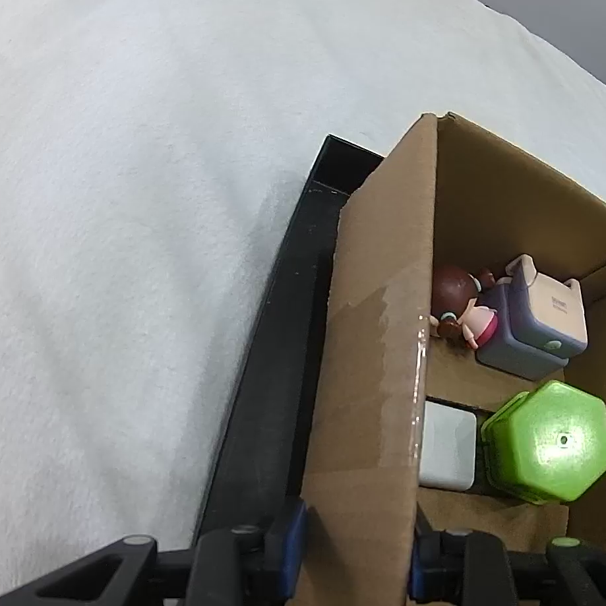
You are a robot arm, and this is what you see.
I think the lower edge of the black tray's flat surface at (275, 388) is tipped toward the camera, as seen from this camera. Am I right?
Yes

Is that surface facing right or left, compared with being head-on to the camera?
Right

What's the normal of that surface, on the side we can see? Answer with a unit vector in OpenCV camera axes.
x=0.33, y=-0.41, z=-0.85

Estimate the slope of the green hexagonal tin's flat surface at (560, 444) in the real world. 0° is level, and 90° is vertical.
18°

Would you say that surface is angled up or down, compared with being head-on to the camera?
Up

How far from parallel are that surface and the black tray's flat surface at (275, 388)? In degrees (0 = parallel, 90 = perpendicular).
20°

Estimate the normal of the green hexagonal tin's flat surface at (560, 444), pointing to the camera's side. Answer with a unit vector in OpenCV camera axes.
x=-0.01, y=-0.40, z=-0.92

